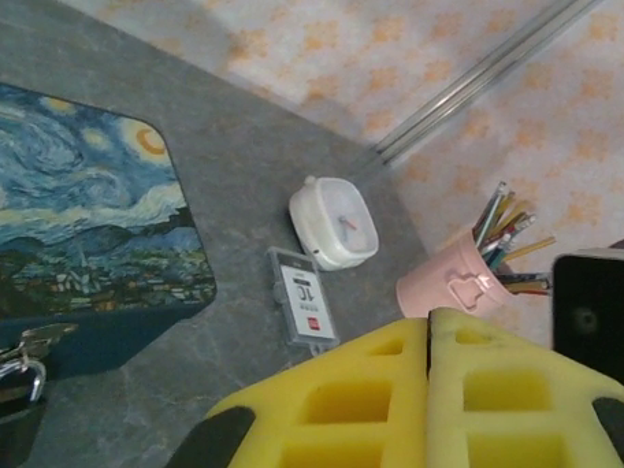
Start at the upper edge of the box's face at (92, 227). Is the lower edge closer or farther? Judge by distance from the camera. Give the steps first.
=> Normal (right, down, forward): (0.70, -0.52, -0.49)
Result: closer
